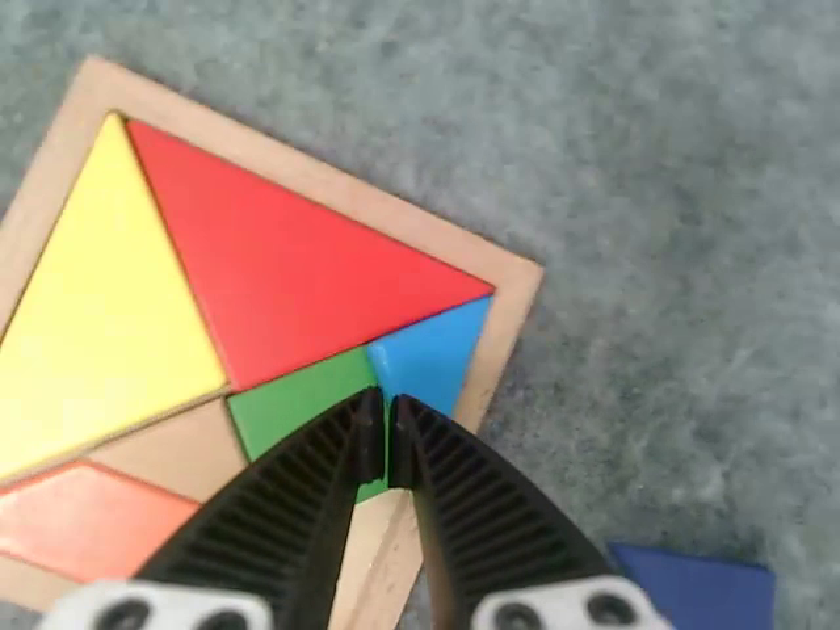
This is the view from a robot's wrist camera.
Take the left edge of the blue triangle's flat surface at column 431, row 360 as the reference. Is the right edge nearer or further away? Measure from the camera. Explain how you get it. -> Normal (right, down, forward): (0.18, -0.05, -0.98)
Result: Further away
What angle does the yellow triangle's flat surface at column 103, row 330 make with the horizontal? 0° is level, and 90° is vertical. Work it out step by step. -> Normal (right, down, forward): (0.13, 0.00, -0.99)
Up: (0.13, -0.01, -0.99)
Result: 0 degrees
